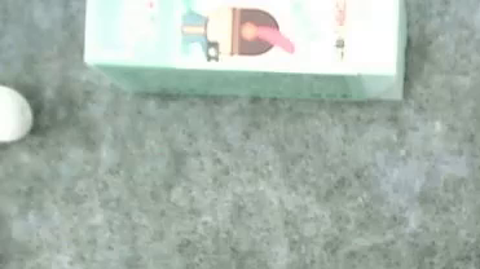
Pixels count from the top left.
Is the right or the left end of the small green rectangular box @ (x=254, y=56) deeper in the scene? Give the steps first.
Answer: Ends: right (x=405, y=60); left (x=83, y=54)
Axis, left to right (right, down, forward): [0.94, -0.02, -0.33]
Result: Left.
